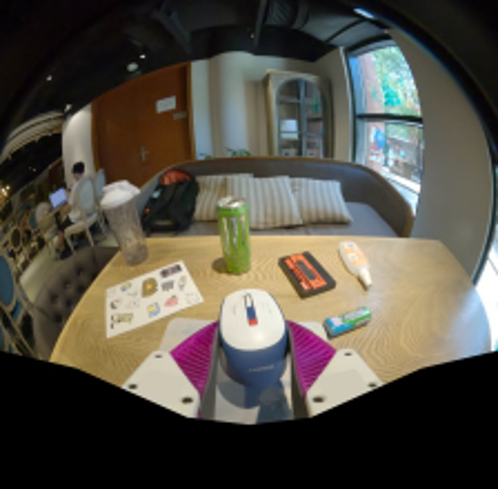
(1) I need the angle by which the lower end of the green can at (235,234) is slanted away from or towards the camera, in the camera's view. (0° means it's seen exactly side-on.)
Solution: Away by 29 degrees.
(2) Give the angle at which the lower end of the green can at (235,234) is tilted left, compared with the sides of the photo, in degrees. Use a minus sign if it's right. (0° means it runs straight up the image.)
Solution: -5
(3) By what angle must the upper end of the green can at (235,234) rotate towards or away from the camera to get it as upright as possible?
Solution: Turn it towards the camera by 1 degree.
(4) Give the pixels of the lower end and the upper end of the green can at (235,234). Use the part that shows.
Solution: (238,273) and (231,196)
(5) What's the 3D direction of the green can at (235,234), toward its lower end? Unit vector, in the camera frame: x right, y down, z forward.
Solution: (0.05, 0.86, 0.51)
